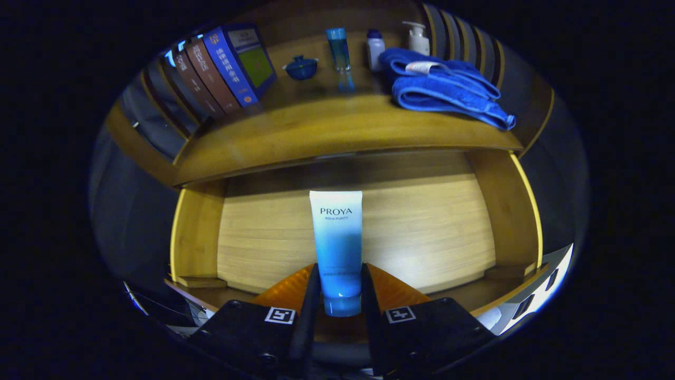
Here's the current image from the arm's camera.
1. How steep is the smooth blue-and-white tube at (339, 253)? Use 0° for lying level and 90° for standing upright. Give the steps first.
Ends: upper (334, 190); lower (345, 316)
Axis, lower to upper (right, down, forward): [-0.07, -0.99, 0.15]
Up: [-0.15, -0.38, -0.91]
Result: 15 degrees
